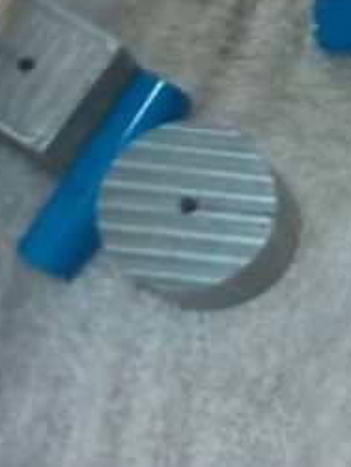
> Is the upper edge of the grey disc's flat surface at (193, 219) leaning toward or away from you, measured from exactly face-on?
away from me
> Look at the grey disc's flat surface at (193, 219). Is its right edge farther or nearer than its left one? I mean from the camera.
nearer
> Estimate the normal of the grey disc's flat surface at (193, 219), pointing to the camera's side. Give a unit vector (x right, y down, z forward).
(-0.30, -0.23, -0.93)
